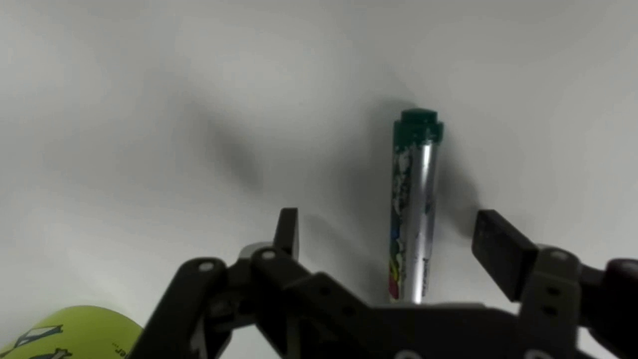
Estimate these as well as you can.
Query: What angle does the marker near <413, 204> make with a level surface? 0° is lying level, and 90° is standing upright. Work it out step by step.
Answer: Ends: upper <416, 108>; lower <410, 304>
Axis, lower to upper (right, down, forward): (-0.05, -0.96, -0.27)
Up: (-0.10, 0.25, -0.96)
Result: 2°
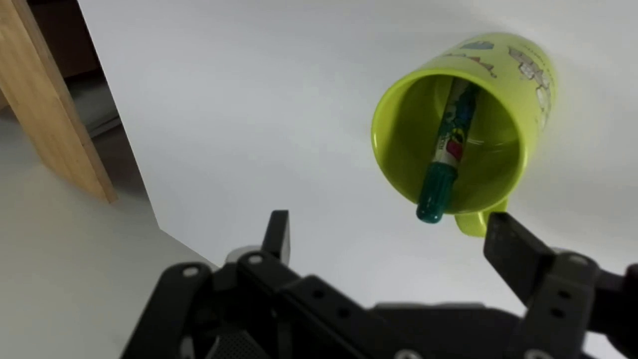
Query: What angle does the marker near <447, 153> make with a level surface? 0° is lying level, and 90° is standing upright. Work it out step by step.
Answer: Ends: upper <469, 80>; lower <425, 222>
Axis, lower to upper (right, down, forward): (0.35, -0.91, 0.23)
Up: (-0.59, 0.47, -0.66)
Result: 52°
